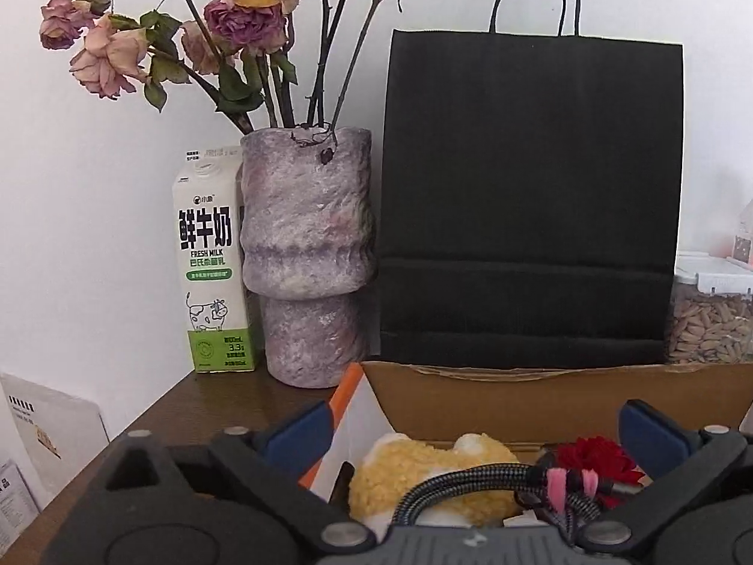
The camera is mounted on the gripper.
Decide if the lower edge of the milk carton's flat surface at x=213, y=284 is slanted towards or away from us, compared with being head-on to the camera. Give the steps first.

Normal (right, down, forward): [0.05, 0.23, -0.97]
Result: away

